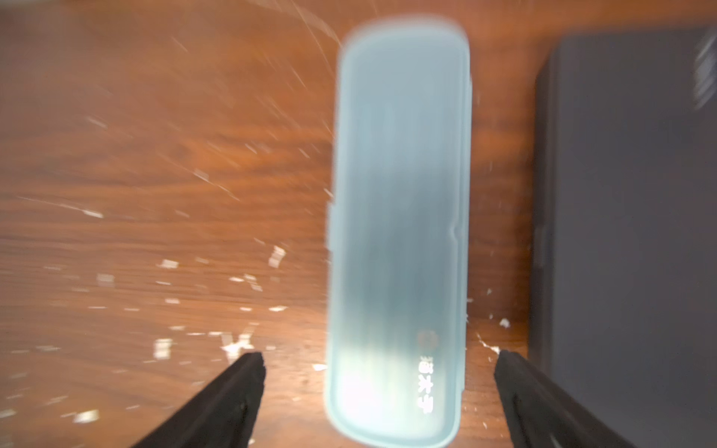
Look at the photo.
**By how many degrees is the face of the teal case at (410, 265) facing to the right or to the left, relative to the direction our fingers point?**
To the left by 12°.

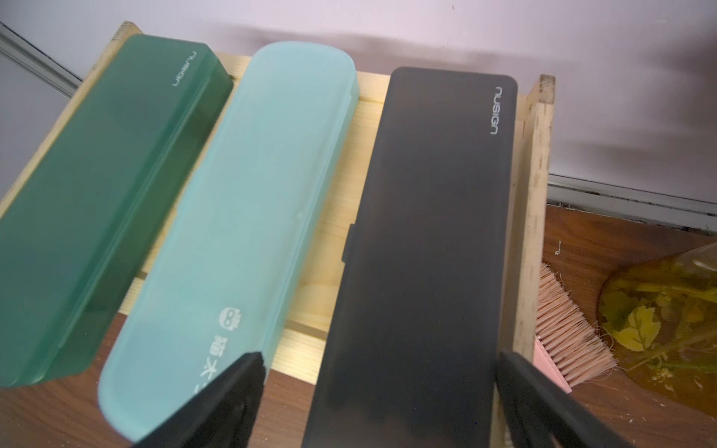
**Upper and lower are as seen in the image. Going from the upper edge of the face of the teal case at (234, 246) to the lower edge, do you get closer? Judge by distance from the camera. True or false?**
True.

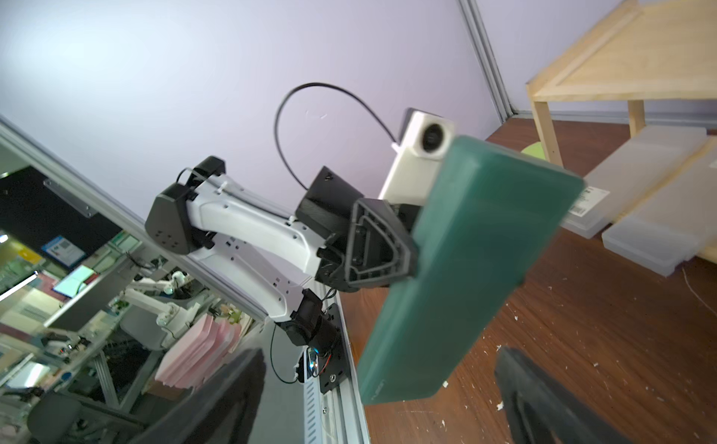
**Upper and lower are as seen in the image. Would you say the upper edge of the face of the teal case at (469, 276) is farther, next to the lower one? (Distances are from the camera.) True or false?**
False.

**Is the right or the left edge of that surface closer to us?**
The left edge.

